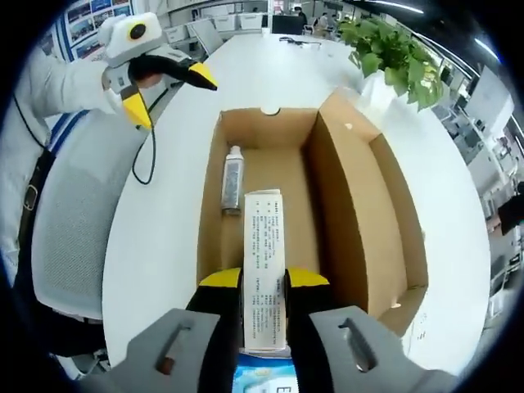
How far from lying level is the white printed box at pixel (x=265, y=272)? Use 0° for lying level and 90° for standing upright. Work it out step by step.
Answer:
Ends: upper (x=266, y=190); lower (x=264, y=351)
Axis, lower to upper (right, down, forward): (0.02, -0.91, 0.41)
Up: (-0.01, -0.46, -0.89)
Result: 3 degrees.
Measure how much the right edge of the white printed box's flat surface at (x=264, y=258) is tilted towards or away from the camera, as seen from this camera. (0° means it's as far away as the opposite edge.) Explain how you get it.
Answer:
Normal (right, down, forward): (0.02, -0.42, -0.91)
Result: 2 degrees away.
